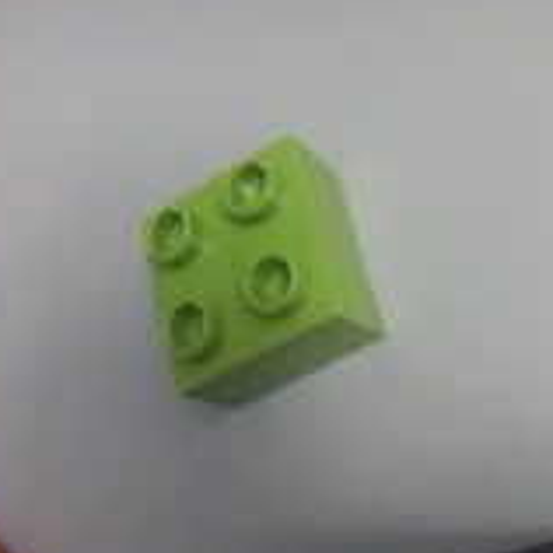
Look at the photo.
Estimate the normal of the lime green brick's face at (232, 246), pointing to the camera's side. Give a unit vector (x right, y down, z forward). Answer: (-0.50, -0.22, -0.84)
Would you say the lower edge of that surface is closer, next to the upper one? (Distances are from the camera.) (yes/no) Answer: Yes.
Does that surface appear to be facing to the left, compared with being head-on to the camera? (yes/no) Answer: Yes.
